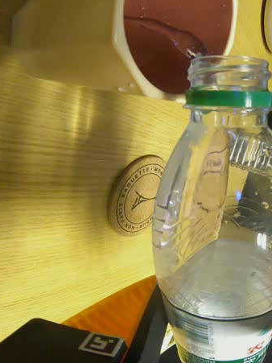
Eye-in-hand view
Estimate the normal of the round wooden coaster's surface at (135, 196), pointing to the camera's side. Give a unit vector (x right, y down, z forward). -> [0.72, 0.19, -0.67]
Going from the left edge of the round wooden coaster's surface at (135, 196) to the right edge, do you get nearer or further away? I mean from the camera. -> further away
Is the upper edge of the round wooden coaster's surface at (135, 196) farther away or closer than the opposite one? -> closer
